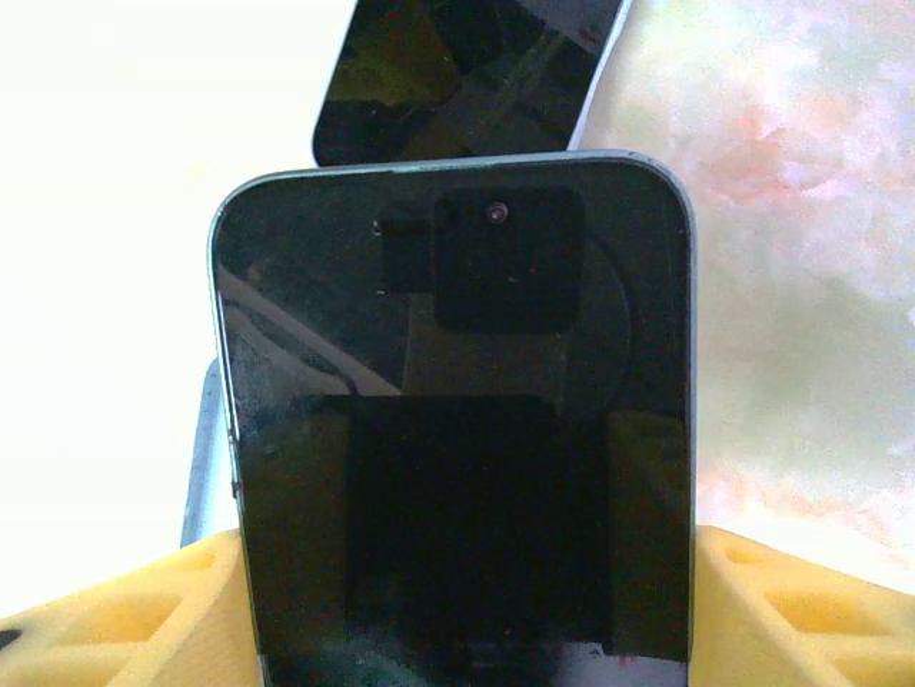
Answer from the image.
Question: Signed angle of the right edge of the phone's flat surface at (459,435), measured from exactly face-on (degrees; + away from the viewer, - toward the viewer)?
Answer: -1

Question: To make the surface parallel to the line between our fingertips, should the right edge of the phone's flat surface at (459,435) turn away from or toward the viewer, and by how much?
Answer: 0°.

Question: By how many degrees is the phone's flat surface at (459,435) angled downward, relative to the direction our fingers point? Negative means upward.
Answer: -22

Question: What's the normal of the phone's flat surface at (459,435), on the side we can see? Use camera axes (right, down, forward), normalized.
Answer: (-0.02, 0.05, -1.00)

